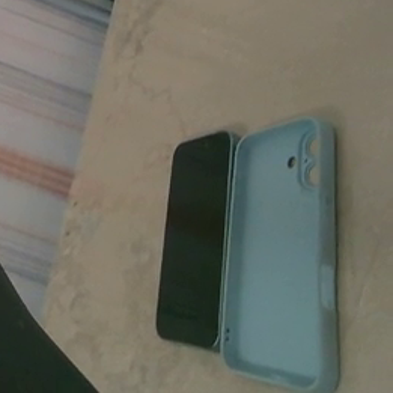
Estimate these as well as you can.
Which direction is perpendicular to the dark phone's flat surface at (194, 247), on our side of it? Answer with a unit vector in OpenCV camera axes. x=-0.80, y=-0.25, z=-0.54
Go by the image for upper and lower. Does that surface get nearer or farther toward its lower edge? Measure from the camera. Nearer.
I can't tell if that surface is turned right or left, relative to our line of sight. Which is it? Left.
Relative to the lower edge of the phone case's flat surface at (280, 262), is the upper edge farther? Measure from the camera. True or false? True.
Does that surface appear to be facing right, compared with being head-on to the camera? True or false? False.
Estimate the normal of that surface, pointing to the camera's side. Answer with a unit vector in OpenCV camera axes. x=-0.80, y=-0.26, z=-0.54
